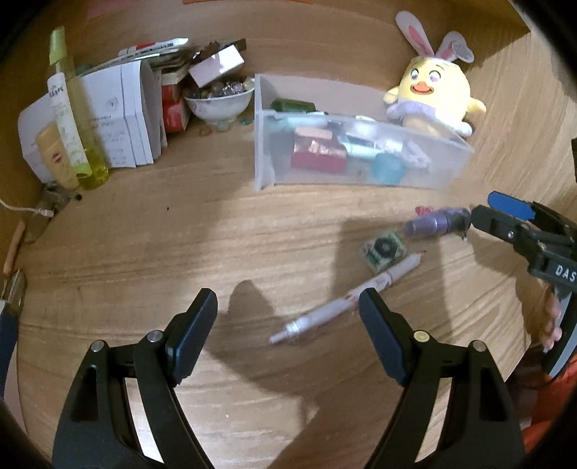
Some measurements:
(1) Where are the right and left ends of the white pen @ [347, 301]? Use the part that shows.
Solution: [421, 253] and [268, 340]
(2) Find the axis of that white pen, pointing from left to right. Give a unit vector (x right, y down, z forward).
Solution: [0.89, -0.32, 0.34]
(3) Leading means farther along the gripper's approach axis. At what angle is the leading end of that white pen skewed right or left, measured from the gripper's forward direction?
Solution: 66 deg right.
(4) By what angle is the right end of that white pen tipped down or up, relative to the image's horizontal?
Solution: 30 deg up.
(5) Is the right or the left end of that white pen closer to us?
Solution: Left.
